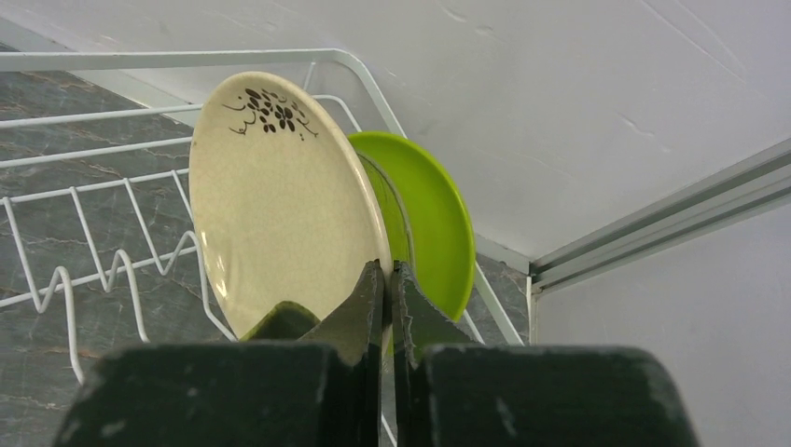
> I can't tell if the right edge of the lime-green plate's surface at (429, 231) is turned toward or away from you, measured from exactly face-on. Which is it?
Toward me.
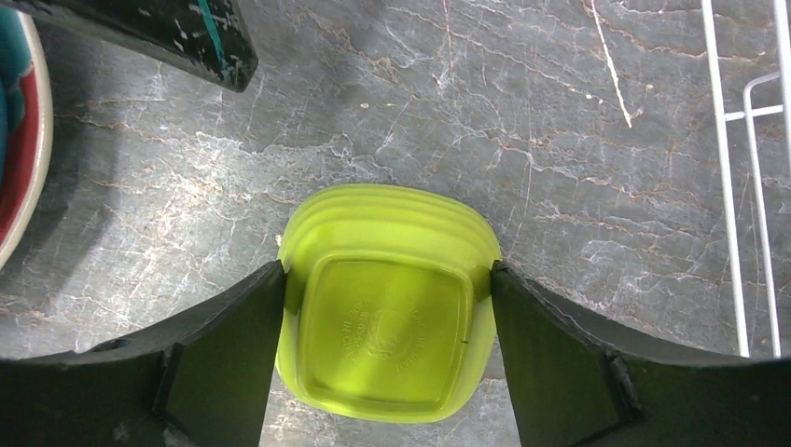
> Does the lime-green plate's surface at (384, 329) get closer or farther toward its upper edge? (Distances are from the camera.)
Closer.
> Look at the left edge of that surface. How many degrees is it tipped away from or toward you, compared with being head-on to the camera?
Toward me by 1°.
